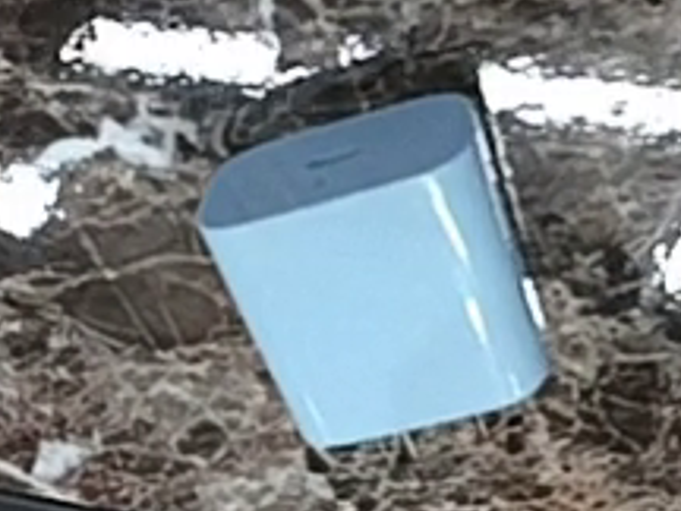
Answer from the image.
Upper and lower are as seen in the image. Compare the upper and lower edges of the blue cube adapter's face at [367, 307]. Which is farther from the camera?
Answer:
Lower.
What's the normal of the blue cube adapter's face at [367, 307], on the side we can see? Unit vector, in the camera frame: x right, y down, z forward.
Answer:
(-0.09, 0.50, -0.86)
